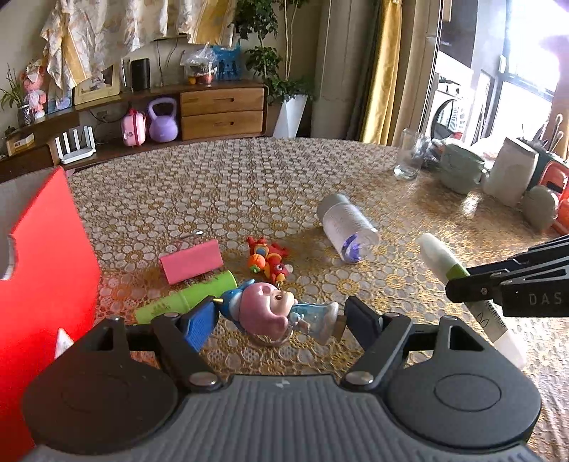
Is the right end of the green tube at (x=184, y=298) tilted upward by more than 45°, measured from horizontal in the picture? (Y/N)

N

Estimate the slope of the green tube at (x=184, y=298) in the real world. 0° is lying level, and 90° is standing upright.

13°

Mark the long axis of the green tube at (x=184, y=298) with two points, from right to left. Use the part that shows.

(x=234, y=278) and (x=135, y=317)

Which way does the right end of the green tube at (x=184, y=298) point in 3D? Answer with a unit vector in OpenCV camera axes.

[0.90, -0.36, 0.23]

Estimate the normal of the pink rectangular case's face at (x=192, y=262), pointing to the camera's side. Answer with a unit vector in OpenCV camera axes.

[0.54, 0.21, -0.81]

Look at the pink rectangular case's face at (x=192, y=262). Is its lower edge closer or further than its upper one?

Further

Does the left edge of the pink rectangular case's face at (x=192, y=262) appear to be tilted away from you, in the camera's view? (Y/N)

N

